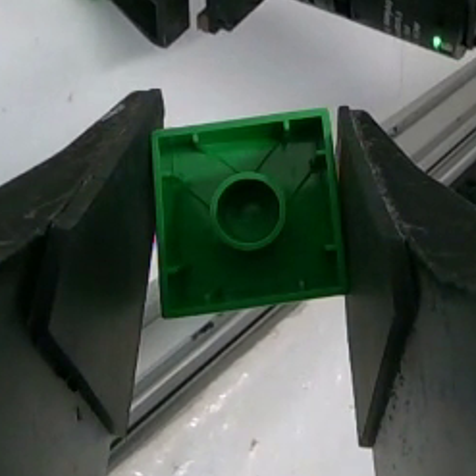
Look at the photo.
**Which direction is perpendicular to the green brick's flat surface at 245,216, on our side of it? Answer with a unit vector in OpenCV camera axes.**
(-0.04, -0.04, -1.00)

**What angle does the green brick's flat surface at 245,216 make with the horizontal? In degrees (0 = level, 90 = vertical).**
43°

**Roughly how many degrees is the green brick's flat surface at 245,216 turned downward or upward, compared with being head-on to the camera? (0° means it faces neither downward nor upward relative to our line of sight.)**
Up by 4°

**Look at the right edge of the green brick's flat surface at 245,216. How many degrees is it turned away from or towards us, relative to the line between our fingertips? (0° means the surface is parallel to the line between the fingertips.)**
Away by 1°

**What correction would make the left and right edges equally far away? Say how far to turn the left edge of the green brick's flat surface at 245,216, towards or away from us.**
Turn it towards us by 2°

